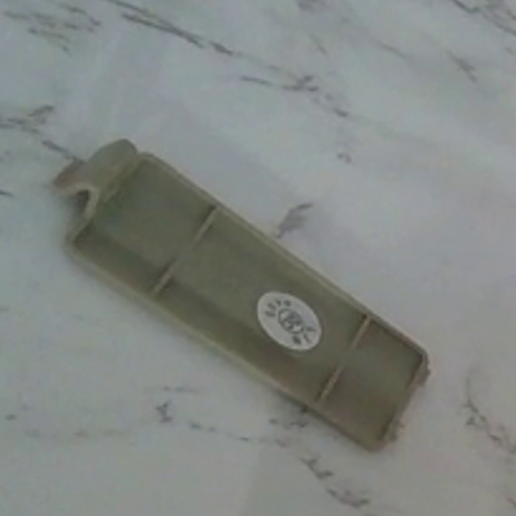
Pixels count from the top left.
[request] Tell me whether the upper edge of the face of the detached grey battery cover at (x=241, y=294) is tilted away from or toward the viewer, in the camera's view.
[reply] away
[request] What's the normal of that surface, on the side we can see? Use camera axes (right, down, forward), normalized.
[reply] (0.36, -0.46, -0.81)
